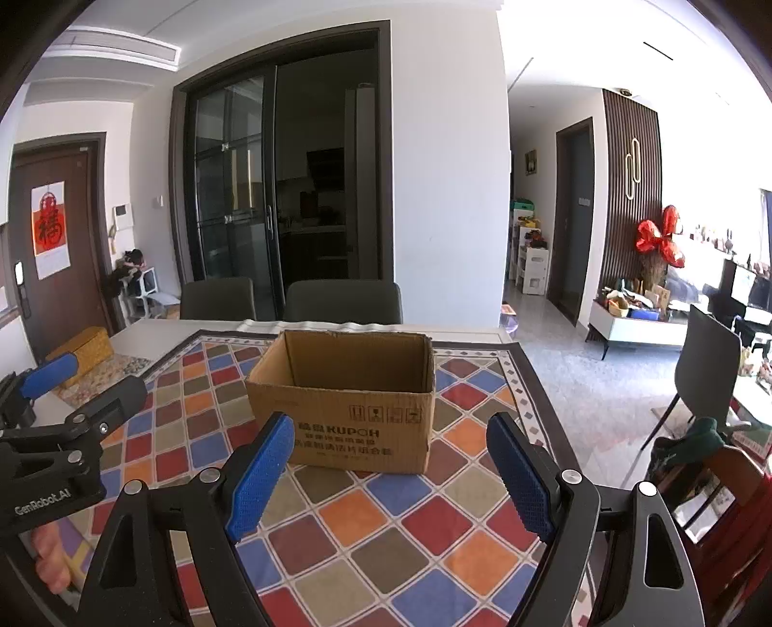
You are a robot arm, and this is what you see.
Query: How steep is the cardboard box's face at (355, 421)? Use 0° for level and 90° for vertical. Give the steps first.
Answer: Normal (right, down, forward): x=-0.10, y=0.39, z=-0.92
Up: x=-0.03, y=-0.93, z=-0.37
Result: 89°
